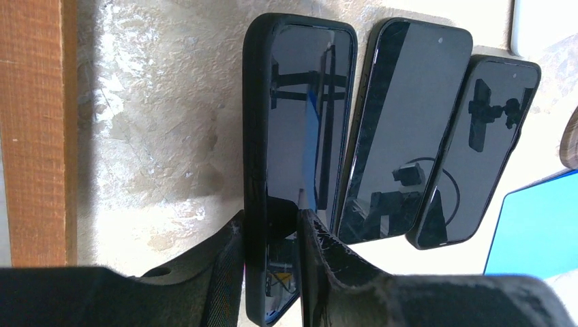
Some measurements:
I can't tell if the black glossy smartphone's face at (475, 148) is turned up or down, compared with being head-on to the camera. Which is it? Down.
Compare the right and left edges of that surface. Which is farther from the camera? The right edge.
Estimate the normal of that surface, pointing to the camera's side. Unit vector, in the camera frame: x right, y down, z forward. (0.35, 0.38, -0.85)
